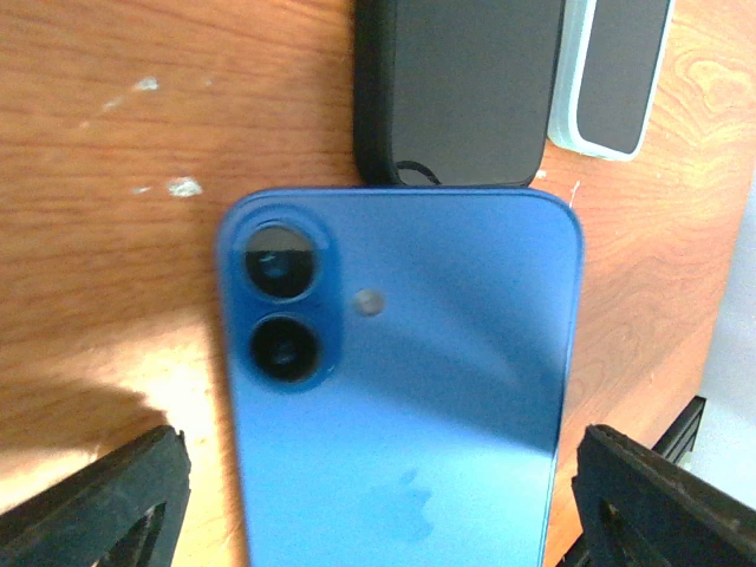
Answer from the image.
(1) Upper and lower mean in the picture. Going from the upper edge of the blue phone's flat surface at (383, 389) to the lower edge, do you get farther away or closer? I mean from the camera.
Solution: Farther away
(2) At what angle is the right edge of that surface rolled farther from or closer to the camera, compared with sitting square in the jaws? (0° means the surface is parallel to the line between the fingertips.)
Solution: 0 deg
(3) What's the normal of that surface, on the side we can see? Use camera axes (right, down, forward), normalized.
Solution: [-0.01, 0.27, -0.96]
